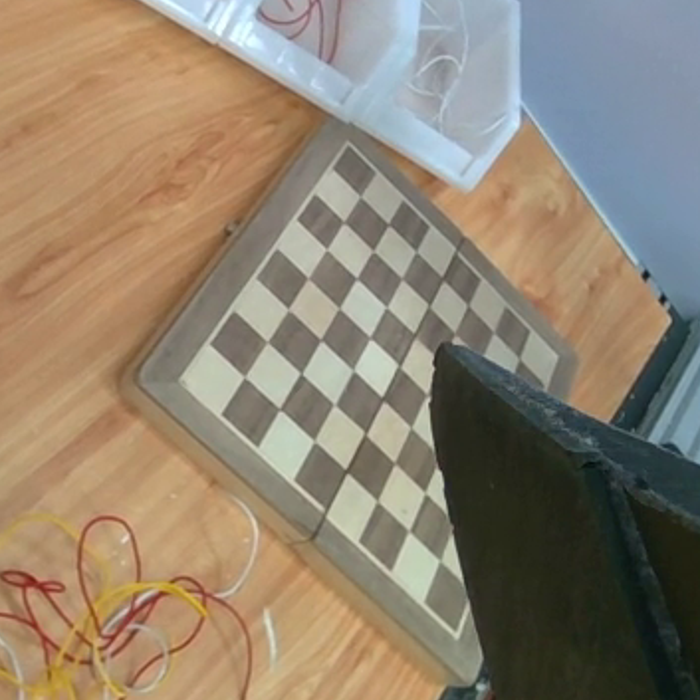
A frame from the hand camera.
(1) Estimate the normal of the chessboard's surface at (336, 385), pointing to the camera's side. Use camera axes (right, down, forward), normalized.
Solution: x=0.63, y=-0.28, z=-0.73
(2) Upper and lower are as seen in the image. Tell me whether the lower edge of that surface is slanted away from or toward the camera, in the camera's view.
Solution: toward the camera
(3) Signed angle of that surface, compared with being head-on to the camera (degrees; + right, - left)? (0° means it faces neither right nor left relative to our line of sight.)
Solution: 39
